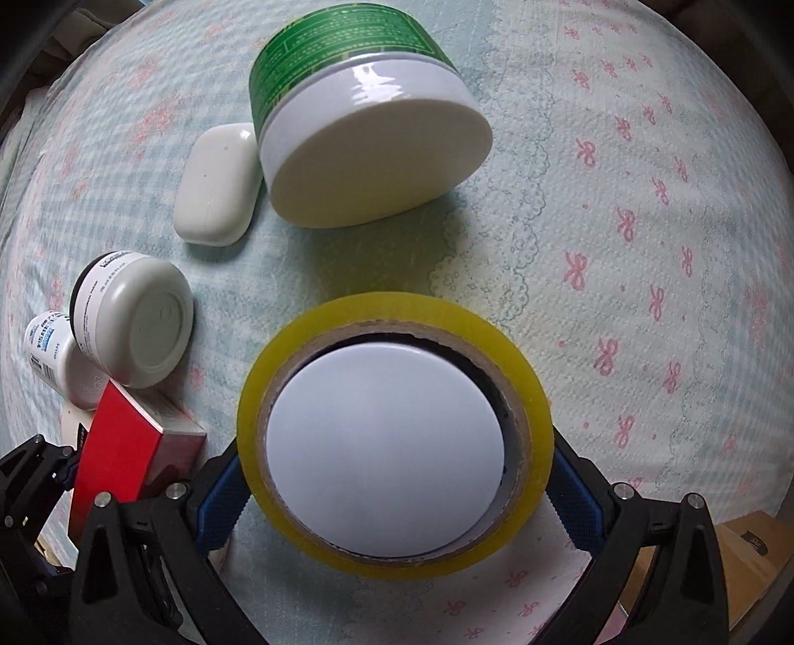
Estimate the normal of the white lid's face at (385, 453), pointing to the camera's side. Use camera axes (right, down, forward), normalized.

x=-0.05, y=-0.06, z=-1.00

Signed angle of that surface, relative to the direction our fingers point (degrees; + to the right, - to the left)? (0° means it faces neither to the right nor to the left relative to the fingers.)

-3

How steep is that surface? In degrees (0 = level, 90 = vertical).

4 degrees

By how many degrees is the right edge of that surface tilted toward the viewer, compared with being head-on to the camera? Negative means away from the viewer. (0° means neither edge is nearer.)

5

